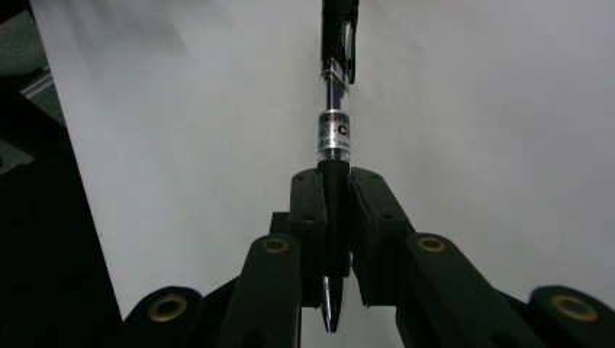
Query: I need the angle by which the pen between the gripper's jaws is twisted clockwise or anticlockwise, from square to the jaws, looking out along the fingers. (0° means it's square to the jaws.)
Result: clockwise by 1 deg
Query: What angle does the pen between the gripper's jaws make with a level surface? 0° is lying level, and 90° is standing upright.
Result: 4 deg
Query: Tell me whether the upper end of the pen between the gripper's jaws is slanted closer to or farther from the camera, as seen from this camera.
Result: farther from the camera
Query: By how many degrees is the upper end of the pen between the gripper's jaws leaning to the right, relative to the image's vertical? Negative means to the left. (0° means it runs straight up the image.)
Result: 0
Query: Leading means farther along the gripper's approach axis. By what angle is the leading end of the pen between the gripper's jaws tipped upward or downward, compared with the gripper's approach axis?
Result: upward by 58 deg
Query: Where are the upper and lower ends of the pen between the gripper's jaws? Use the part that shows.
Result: (336, 0) and (336, 331)
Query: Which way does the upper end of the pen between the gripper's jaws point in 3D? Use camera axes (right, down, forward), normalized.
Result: [0.02, -0.97, 0.25]
